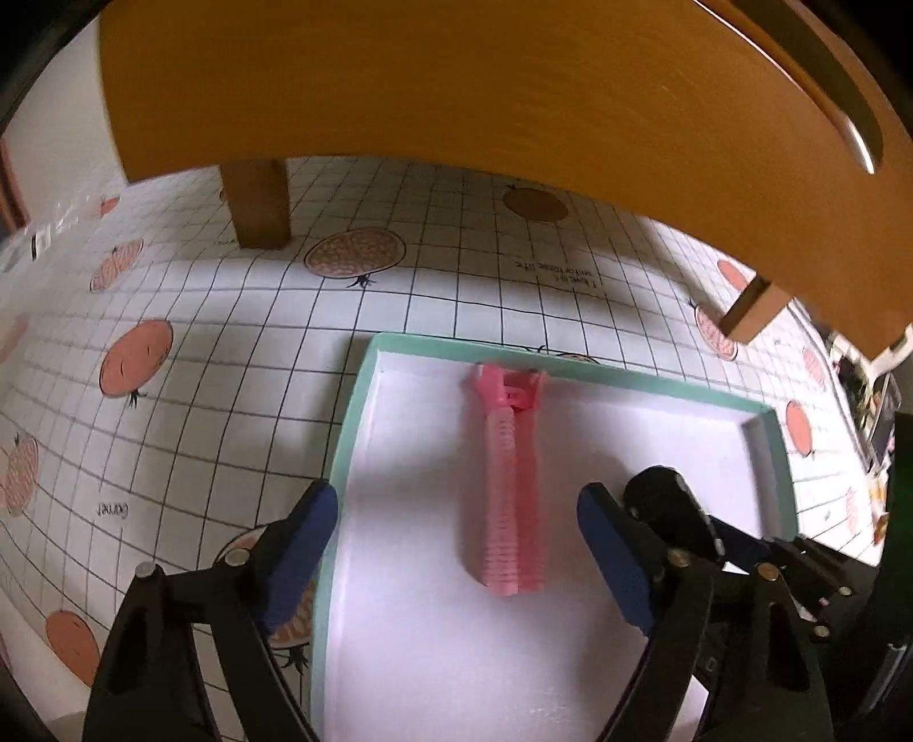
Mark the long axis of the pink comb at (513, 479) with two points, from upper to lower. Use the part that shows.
(508, 363) and (513, 594)

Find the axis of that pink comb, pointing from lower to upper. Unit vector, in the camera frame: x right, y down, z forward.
[0.03, -0.85, 0.53]

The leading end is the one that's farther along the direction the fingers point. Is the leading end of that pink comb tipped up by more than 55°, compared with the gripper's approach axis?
no

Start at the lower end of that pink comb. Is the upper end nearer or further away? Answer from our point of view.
further away

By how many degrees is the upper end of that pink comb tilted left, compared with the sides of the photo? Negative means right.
1

